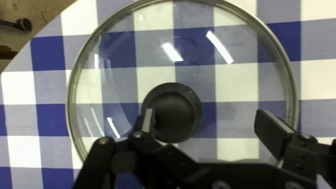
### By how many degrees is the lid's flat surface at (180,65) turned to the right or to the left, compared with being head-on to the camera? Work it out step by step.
Normal (right, down, forward): x=-0.14, y=0.09, z=-0.99
Result: 4° left.

